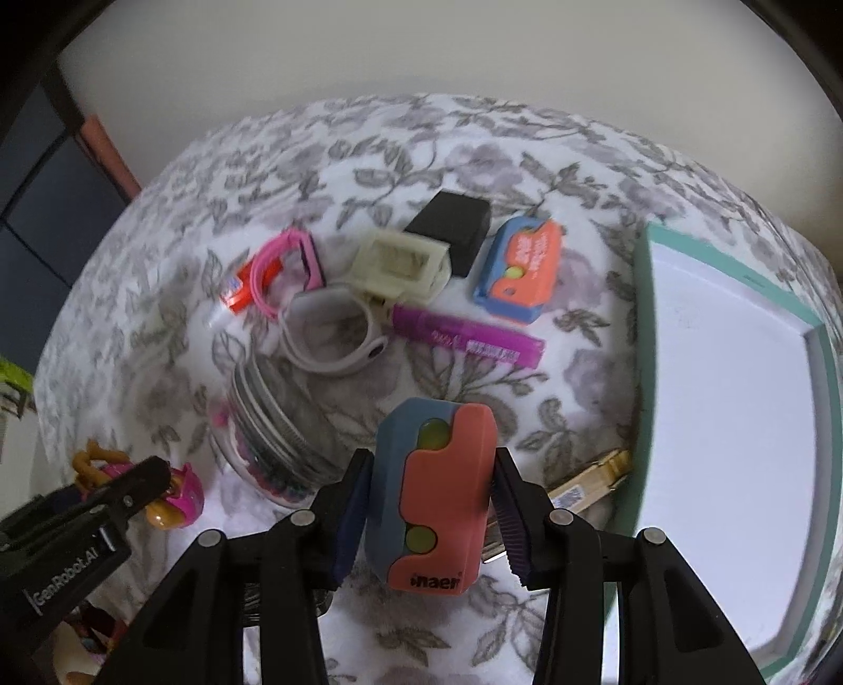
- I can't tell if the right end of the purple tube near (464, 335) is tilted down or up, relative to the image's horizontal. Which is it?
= down
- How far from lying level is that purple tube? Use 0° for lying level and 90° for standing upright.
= 2 degrees
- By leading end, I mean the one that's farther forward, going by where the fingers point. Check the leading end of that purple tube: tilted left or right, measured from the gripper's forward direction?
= left
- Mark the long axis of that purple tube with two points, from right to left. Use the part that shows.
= (542, 357) and (385, 316)
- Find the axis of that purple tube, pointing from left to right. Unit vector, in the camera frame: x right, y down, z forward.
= x=0.94, y=0.25, z=-0.23
